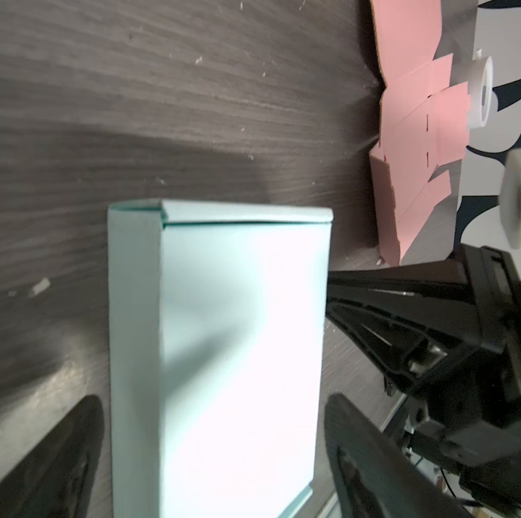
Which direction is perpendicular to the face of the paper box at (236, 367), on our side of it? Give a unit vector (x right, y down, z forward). (0.76, 0.14, -0.64)
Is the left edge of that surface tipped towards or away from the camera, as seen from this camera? Towards the camera
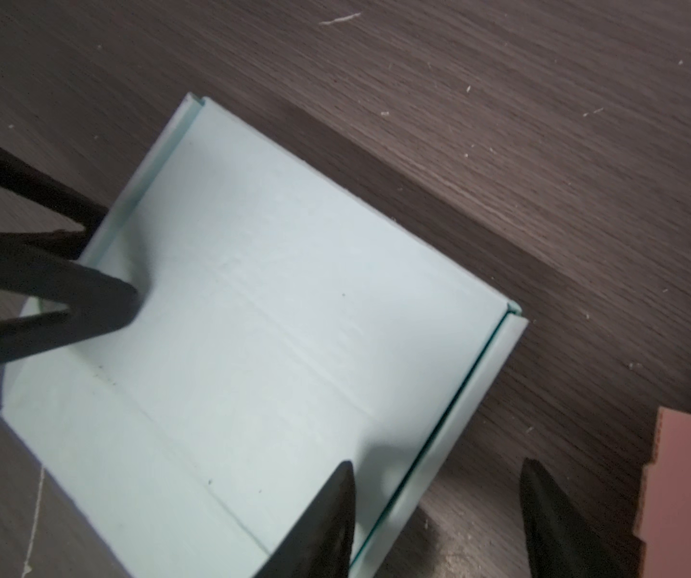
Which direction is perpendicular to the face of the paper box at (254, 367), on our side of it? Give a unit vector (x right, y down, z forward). (-0.42, -0.16, -0.89)
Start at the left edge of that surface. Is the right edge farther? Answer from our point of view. No
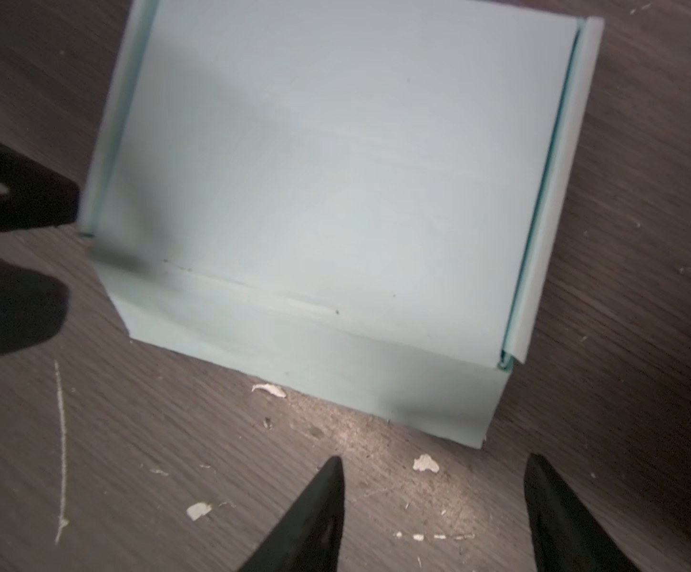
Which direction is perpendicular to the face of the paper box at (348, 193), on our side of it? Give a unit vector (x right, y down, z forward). (-0.34, -0.05, -0.94)
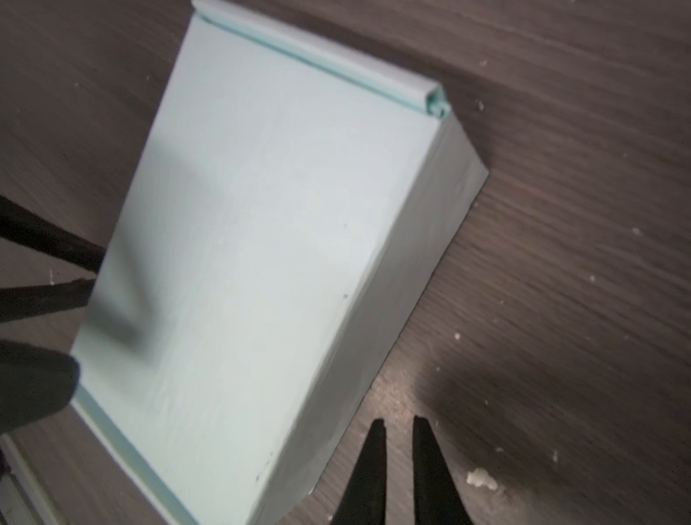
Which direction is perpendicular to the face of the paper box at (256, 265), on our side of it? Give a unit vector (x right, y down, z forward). (-0.48, -0.05, -0.88)
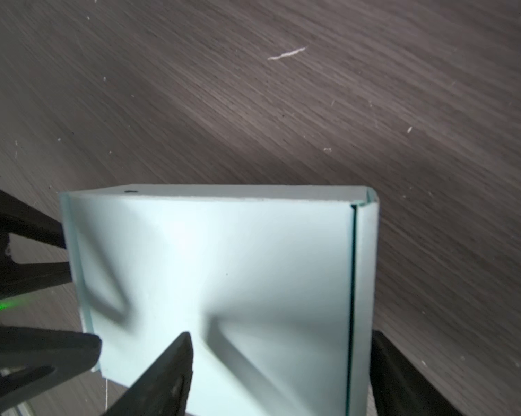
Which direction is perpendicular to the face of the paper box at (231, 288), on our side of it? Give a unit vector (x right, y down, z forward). (-0.43, 0.13, -0.89)
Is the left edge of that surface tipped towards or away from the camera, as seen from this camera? Away from the camera
